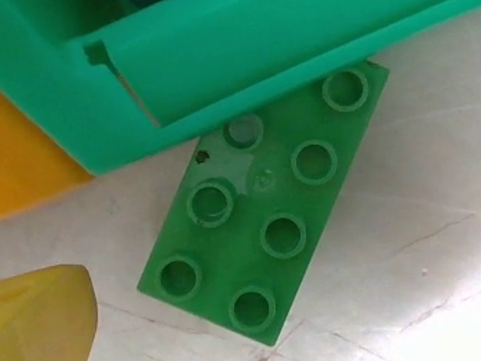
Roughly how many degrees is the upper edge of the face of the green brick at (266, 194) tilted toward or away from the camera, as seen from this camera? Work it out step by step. Normal (right, down, forward): [-0.11, 0.08, -0.99]
Result: 6° toward the camera
